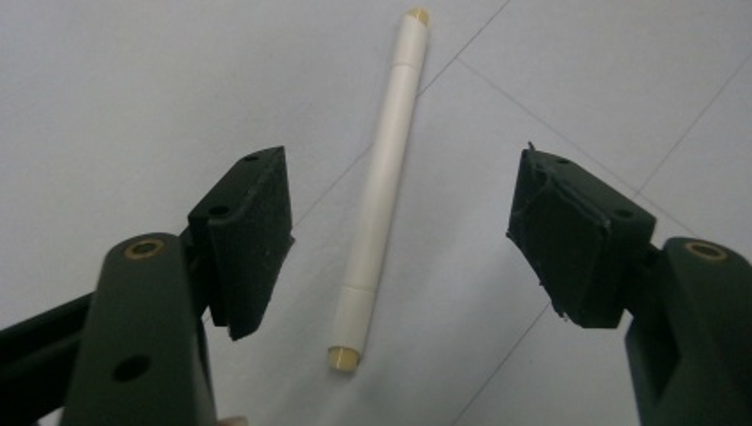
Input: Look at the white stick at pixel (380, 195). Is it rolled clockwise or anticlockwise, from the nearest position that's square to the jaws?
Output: Clockwise
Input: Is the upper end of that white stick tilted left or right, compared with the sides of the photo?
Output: Right
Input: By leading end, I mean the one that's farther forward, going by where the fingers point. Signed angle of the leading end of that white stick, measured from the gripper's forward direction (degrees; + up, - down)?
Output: 63
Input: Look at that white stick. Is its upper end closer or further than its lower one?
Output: Further
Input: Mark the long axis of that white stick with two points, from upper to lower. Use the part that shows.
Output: (420, 8) and (342, 373)
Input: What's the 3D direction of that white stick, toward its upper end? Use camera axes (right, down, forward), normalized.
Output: [0.21, -0.96, 0.16]
